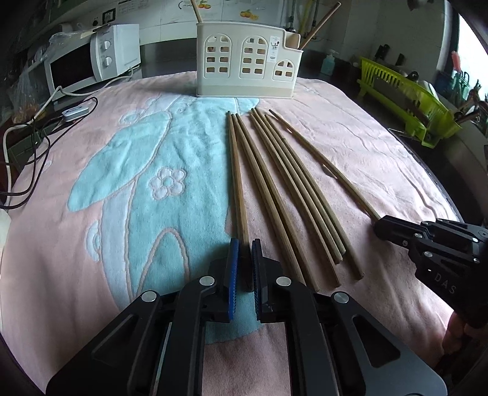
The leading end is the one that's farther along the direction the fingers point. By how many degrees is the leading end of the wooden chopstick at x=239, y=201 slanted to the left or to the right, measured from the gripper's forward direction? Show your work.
Ends: upper x=230, y=111; lower x=249, y=291
Axis, lower to upper (right, down, forward): (-0.10, -0.78, 0.62)
Fingers: (0.00, -0.27, 0.96)
Result: left by 7 degrees

